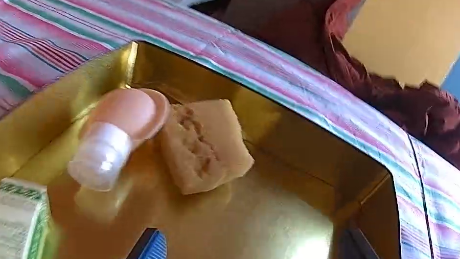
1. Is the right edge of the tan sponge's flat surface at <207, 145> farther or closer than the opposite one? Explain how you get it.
Normal (right, down, forward): x=0.26, y=-0.57, z=-0.78
Result: Farther.
